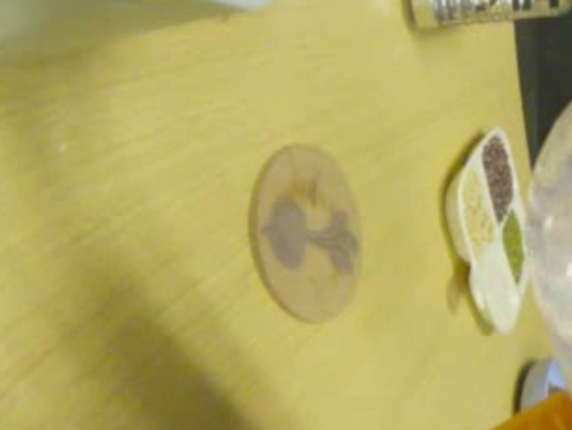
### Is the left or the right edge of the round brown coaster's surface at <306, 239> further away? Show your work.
Normal (right, down, forward): x=0.78, y=-0.09, z=-0.62
Result: right

